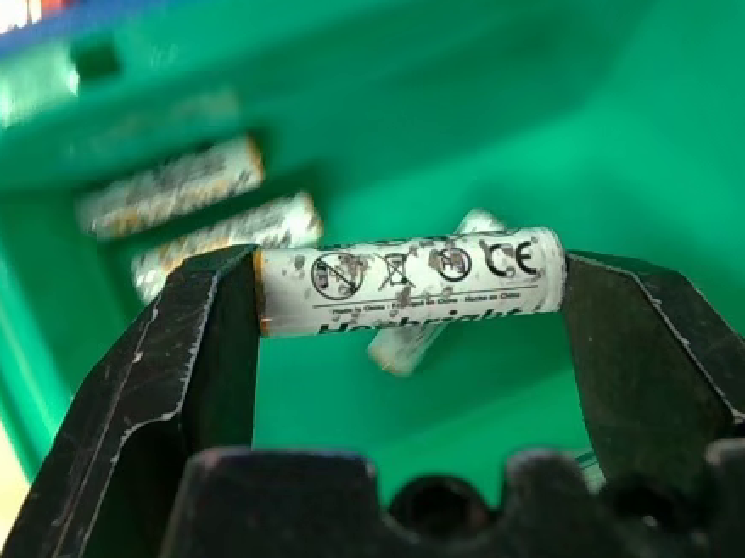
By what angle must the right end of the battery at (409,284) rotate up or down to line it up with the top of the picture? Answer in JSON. {"turn": "down", "degrees": 6}
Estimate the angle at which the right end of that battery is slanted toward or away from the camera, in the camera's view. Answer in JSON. {"direction": "away", "degrees": 8}
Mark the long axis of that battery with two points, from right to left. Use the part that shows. (566,268) and (257,300)
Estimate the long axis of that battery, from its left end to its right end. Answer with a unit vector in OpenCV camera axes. x=0.99, y=-0.10, z=0.07
